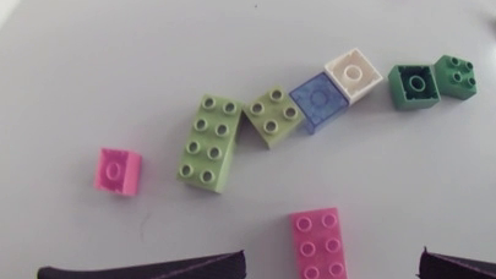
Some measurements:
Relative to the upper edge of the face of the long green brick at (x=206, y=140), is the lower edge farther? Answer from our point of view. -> no
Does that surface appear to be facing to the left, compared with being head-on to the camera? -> yes
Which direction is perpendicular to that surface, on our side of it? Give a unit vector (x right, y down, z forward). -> (-0.13, -0.27, -0.95)
